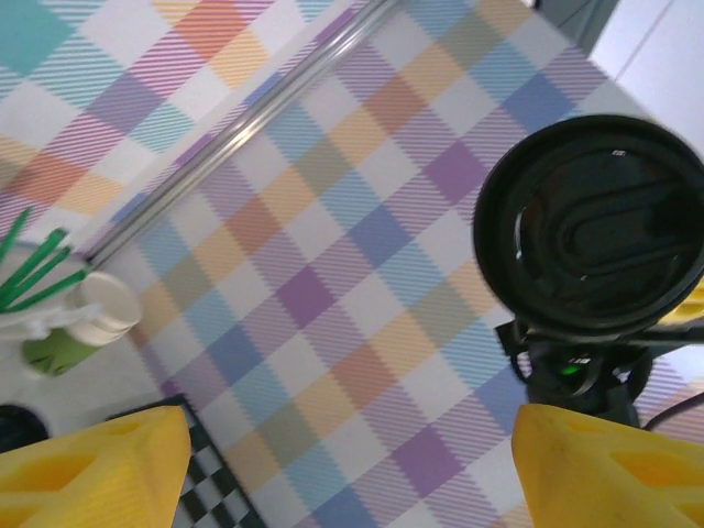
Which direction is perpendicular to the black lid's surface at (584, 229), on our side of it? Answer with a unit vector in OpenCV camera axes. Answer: (-0.18, 0.16, -0.97)
